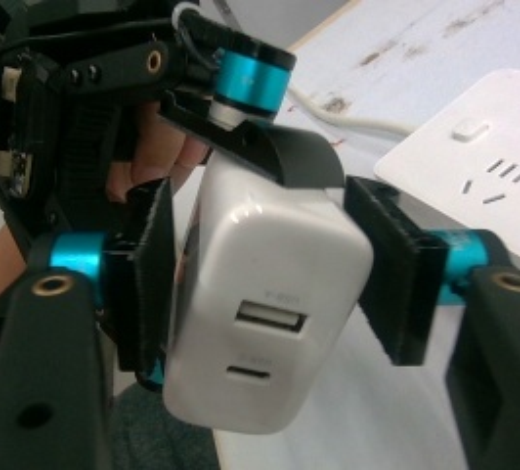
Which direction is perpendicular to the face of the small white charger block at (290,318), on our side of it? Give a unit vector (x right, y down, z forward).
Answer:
(0.08, 0.36, -0.93)
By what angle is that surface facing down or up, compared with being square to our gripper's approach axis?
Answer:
down by 4°
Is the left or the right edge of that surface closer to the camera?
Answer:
the left edge
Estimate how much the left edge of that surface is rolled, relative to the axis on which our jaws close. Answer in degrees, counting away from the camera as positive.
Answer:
0
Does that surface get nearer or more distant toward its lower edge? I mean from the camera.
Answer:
more distant
